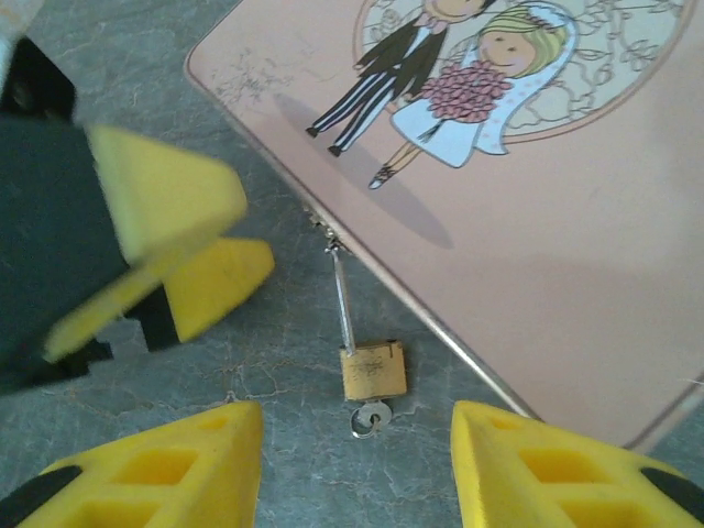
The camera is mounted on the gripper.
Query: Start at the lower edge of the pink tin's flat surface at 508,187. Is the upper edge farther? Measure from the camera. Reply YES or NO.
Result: YES
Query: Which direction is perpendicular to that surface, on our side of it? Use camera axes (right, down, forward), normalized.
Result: x=-0.35, y=-0.29, z=-0.89
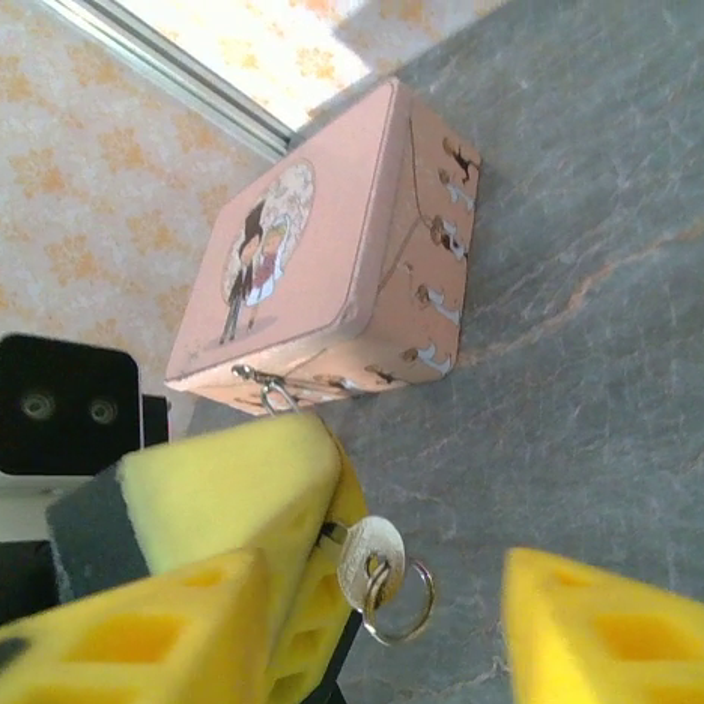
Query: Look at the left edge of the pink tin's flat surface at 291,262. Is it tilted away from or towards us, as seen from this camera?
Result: away
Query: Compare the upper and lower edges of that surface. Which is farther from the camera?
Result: upper
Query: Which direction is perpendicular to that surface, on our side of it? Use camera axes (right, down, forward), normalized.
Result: x=-0.76, y=-0.36, z=-0.55
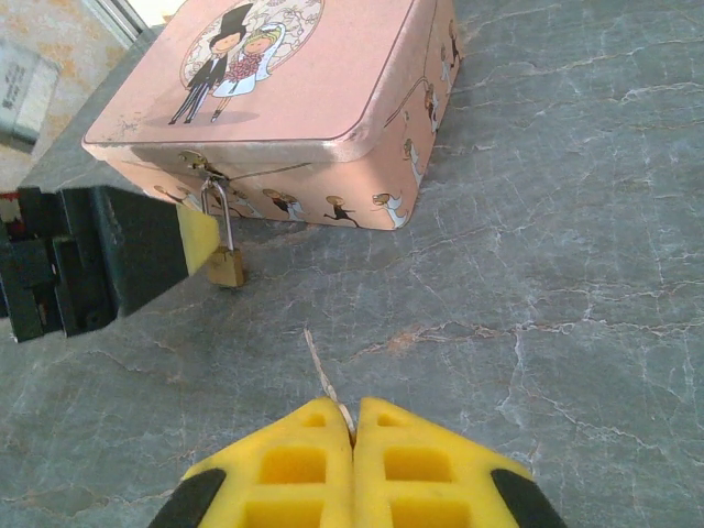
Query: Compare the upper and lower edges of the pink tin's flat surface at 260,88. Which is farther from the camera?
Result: upper
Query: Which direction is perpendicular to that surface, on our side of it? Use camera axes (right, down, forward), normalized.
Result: x=-0.38, y=-0.47, z=-0.80
